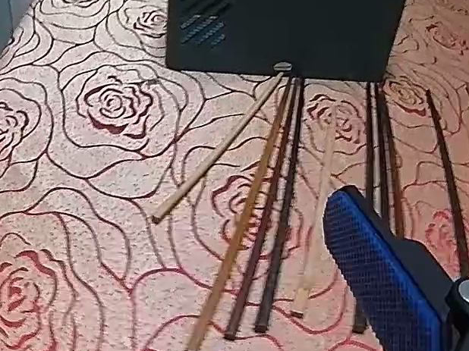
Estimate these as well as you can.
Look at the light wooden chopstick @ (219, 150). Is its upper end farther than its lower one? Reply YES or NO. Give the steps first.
Ends: upper (283, 74); lower (153, 223)
Axis, lower to upper (right, down, forward): [0.45, -0.58, 0.68]
Result: YES

